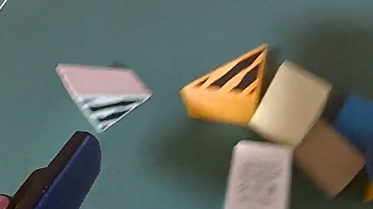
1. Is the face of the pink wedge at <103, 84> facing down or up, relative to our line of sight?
up
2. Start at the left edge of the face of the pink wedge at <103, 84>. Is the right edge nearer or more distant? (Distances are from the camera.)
more distant
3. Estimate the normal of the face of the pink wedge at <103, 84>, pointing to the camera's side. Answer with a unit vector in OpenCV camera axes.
x=0.47, y=-0.77, z=-0.44
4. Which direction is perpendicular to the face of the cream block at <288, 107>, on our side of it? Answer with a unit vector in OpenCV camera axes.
x=-0.59, y=0.08, z=-0.81
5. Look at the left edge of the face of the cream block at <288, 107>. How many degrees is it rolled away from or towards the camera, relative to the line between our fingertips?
28 deg away from the camera
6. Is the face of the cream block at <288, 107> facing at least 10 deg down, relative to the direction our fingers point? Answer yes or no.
no
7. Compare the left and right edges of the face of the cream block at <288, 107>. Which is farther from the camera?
the left edge
